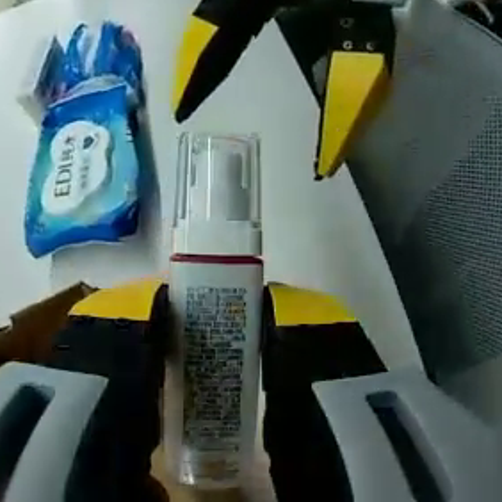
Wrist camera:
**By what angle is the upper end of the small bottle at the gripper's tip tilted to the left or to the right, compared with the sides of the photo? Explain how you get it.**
Ends: upper (x=220, y=135); lower (x=207, y=488)
Result: 2 deg right.

